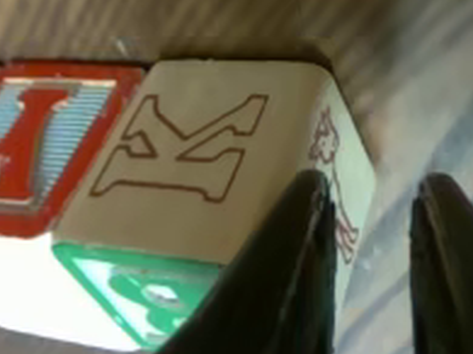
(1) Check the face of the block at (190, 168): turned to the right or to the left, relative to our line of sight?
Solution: to the left
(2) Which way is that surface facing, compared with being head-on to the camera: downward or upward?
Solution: upward
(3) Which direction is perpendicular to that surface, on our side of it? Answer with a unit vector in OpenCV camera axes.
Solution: [-0.36, -0.58, -0.73]
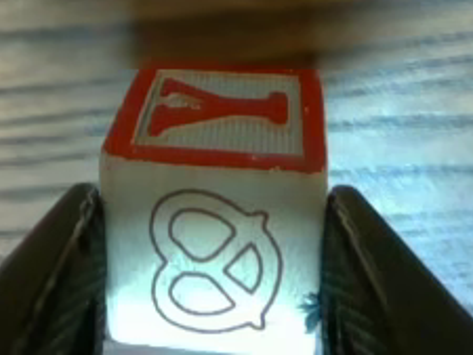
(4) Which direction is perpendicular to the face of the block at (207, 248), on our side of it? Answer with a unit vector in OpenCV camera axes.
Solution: [-0.05, 0.46, -0.89]
